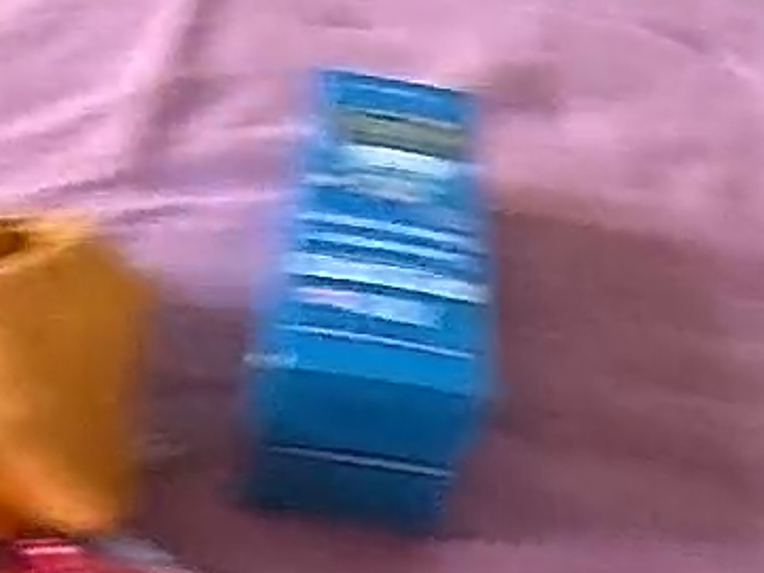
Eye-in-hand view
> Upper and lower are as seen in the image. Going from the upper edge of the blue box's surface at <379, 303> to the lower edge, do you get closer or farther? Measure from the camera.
closer
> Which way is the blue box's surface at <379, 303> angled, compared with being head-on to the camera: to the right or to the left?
right
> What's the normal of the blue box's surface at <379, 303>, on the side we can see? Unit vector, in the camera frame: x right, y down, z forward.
x=0.22, y=-0.82, z=-0.52
